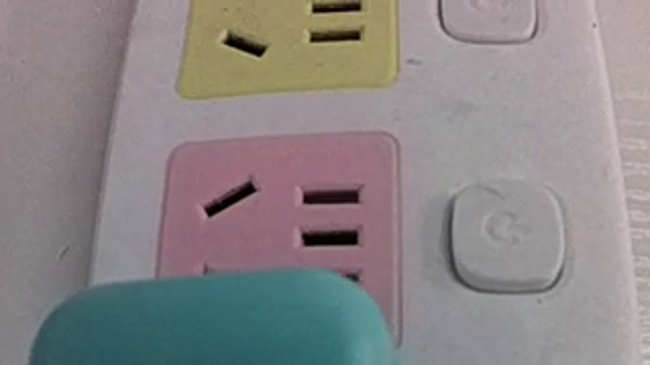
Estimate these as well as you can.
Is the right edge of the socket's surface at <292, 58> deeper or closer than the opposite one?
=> closer
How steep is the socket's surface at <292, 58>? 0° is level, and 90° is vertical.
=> 3 degrees
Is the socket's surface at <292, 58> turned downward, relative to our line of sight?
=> no
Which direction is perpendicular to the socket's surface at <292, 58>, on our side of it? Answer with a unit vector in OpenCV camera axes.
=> (-0.08, -0.47, -0.88)
